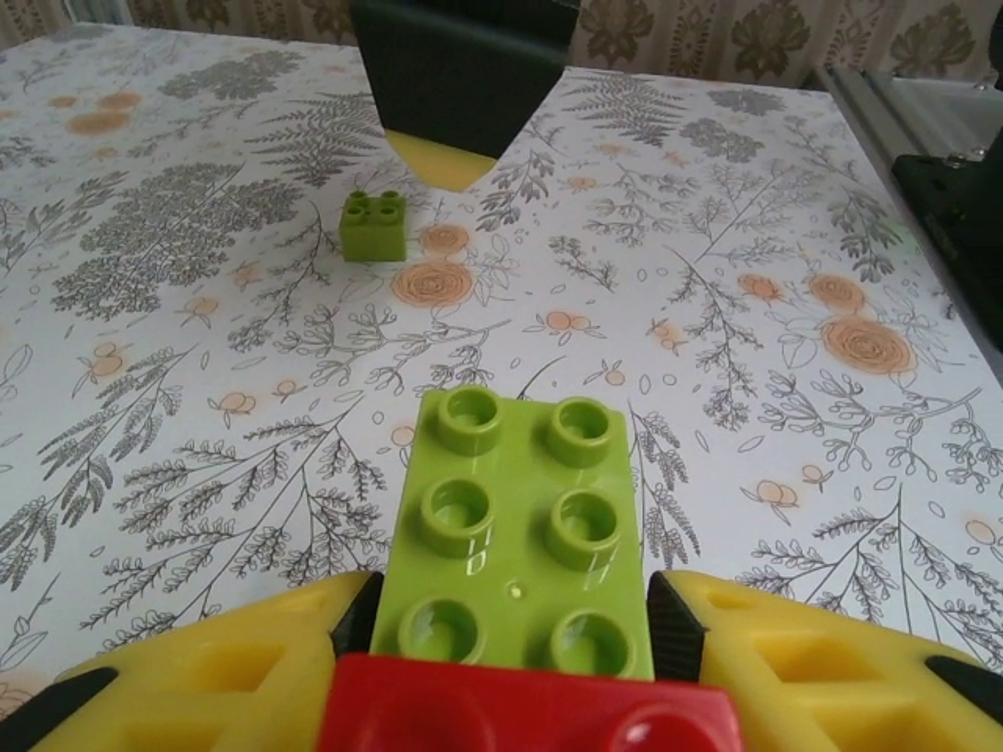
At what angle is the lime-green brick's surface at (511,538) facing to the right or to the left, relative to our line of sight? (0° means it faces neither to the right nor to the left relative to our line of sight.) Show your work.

Normal (right, down, forward): x=0.04, y=-0.71, z=-0.71
Result: right by 3 degrees

